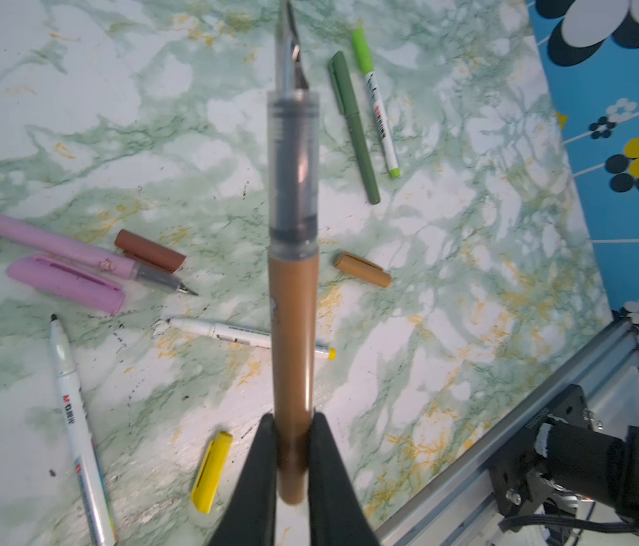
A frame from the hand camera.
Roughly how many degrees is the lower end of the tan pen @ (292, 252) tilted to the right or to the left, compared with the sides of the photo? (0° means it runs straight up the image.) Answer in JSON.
{"direction": "right", "degrees": 1}
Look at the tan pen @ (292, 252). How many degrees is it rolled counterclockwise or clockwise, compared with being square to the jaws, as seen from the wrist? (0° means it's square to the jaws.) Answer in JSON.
{"direction": "CCW", "degrees": 1}
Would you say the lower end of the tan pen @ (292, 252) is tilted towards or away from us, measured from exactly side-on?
Away
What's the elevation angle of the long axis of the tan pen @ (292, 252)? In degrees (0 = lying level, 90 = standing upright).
26°
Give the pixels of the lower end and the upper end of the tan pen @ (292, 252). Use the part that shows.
(295, 504) and (291, 0)
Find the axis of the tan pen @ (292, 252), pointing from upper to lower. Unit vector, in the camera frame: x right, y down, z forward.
(-0.02, 0.92, 0.40)
